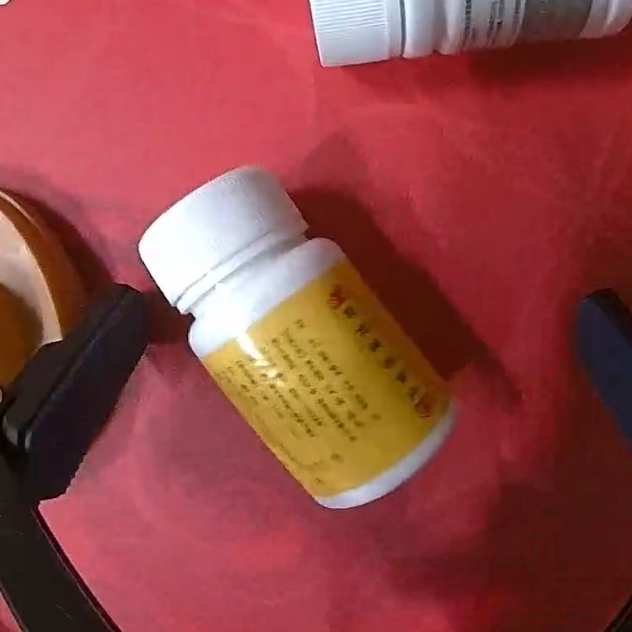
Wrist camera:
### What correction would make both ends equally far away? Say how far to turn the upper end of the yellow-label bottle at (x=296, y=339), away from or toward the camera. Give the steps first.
Ends: upper (x=197, y=188); lower (x=406, y=481)
Axis, lower to upper (right, down, forward): x=-0.57, y=-0.82, z=-0.07
Result: Turn it away from the camera by 6 degrees.

